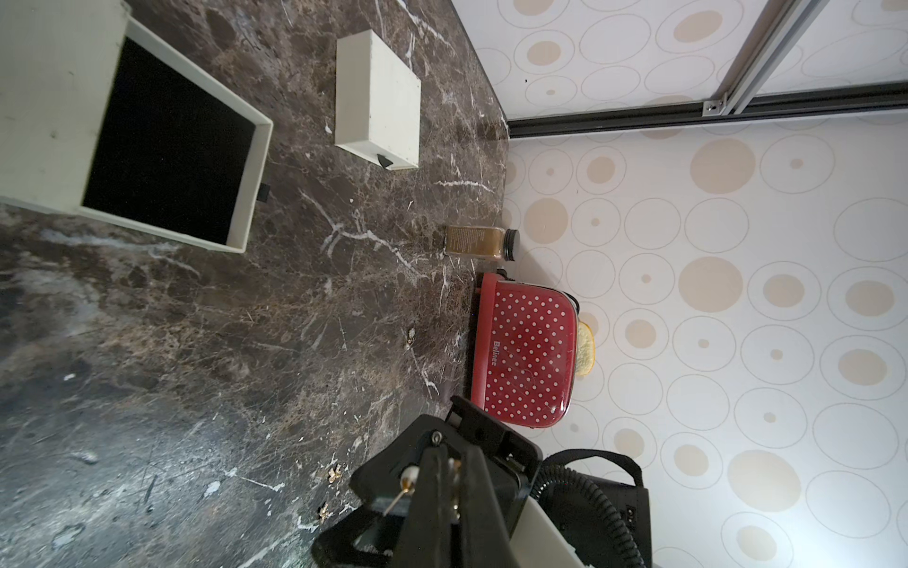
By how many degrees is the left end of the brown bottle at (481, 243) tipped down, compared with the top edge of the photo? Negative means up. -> -4
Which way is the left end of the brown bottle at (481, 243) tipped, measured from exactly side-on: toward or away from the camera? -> away from the camera
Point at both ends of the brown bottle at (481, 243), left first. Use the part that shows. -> (444, 240) and (518, 245)
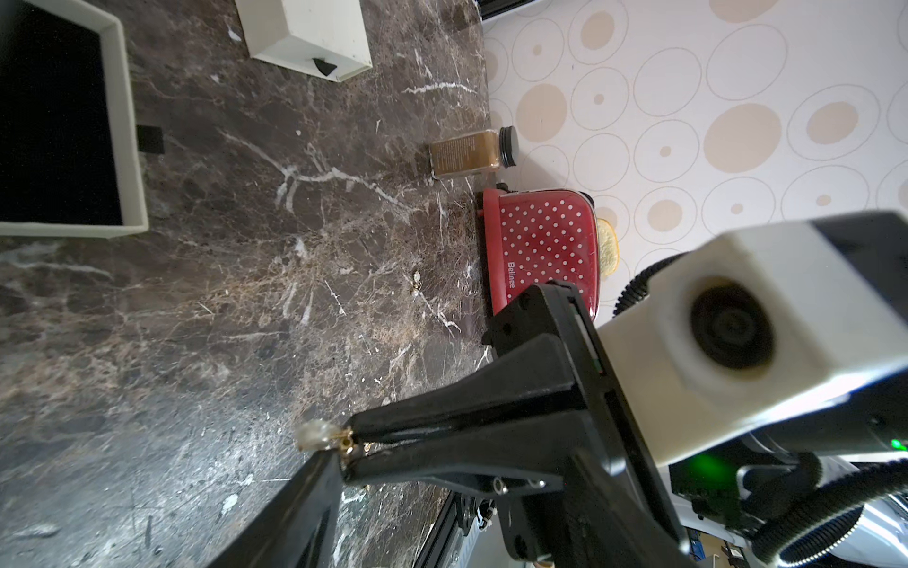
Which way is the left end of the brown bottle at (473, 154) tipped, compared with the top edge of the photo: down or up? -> down
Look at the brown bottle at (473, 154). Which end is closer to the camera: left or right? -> the right end
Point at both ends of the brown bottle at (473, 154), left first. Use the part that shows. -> (431, 162) and (518, 145)
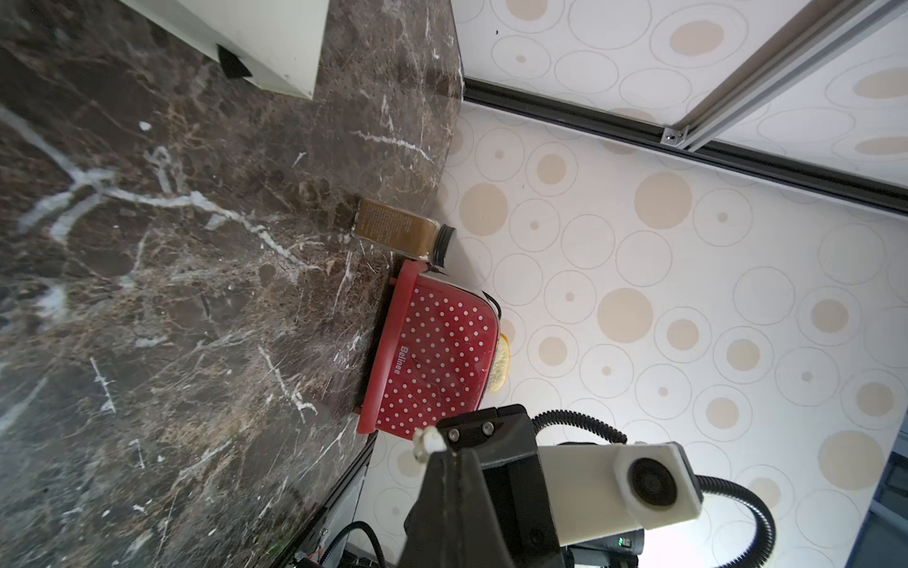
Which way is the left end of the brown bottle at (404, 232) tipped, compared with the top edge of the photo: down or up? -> up
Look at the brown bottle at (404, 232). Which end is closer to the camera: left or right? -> the right end
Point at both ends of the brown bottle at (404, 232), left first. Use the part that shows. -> (356, 214) and (448, 249)
